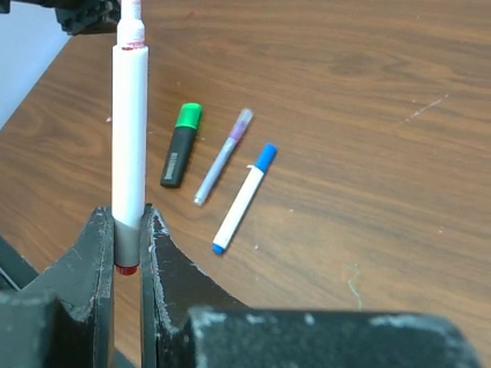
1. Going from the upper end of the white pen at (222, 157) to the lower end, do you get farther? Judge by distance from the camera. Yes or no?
no
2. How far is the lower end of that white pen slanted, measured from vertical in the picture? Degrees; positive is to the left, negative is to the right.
29
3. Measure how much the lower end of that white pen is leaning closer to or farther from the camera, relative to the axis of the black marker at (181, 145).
farther by 6 degrees
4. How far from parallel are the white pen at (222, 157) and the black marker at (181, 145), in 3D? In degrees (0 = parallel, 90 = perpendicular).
16 degrees
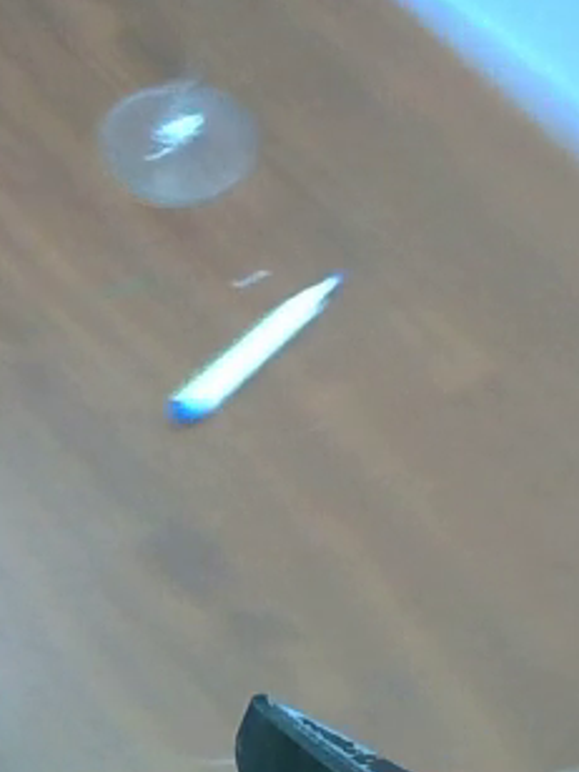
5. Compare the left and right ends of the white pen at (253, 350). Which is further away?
right
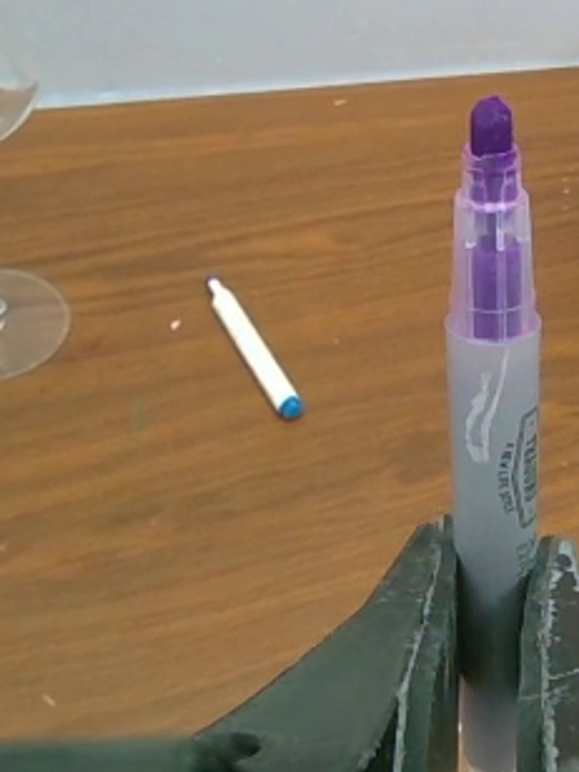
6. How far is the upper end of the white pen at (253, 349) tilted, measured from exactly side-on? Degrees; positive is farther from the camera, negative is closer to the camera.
38
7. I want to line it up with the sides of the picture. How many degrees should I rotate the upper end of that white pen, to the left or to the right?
turn it right by 32 degrees
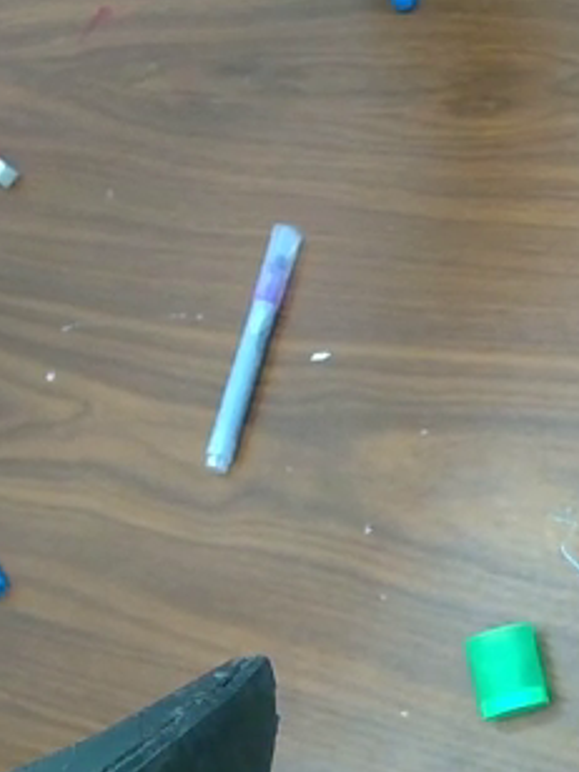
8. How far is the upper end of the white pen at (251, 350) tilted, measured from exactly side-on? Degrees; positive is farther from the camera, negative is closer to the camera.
19
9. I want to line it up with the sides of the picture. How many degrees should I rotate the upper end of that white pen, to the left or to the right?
turn it left by 17 degrees
